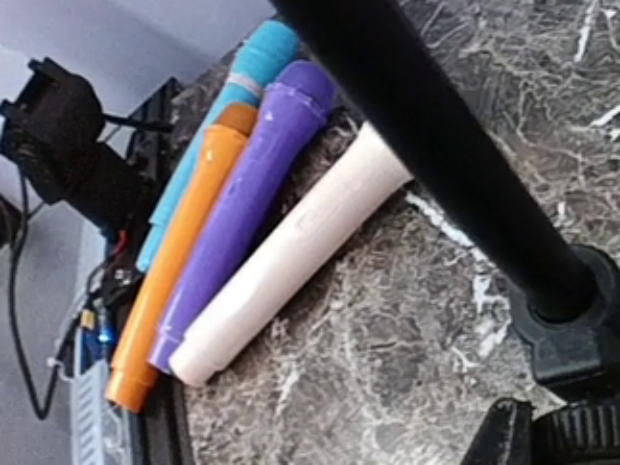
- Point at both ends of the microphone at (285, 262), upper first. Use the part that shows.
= (394, 148) and (180, 380)
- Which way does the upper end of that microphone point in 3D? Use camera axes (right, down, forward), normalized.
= x=0.68, y=-0.71, z=-0.18
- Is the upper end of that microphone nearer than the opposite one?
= Yes
